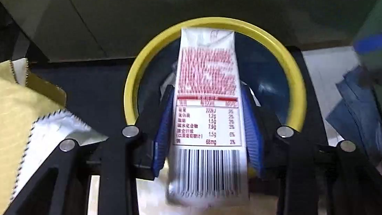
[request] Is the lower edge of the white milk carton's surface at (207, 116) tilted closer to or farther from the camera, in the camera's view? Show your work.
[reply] Normal (right, down, forward): x=0.04, y=-0.45, z=-0.89
Result: Closer to the camera
